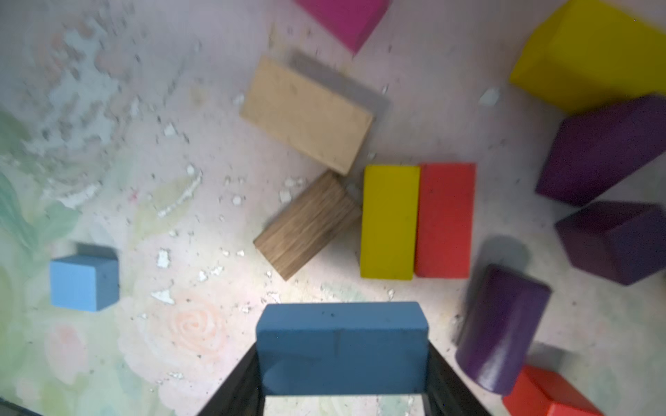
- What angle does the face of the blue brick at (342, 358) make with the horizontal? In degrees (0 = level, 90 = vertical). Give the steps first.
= Normal (right, down, forward): x=-0.04, y=0.18, z=-0.98
Up: x=-0.07, y=0.09, z=-0.99
Result: 5°.
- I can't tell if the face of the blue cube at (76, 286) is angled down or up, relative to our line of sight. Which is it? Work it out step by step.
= Normal (right, down, forward): x=-0.06, y=0.08, z=-0.99
Result: Down.
